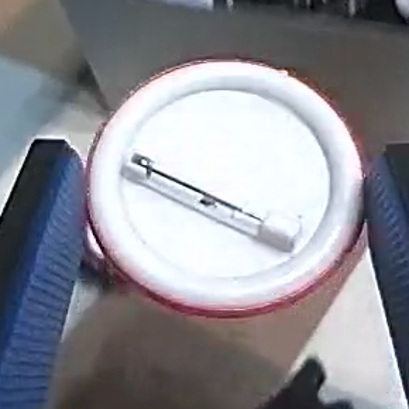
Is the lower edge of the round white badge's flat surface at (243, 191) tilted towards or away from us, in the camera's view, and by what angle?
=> 21° towards us.
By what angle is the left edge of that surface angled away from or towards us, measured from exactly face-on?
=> 4° towards us.
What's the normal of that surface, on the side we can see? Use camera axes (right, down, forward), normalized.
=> (0.02, -0.34, -0.94)
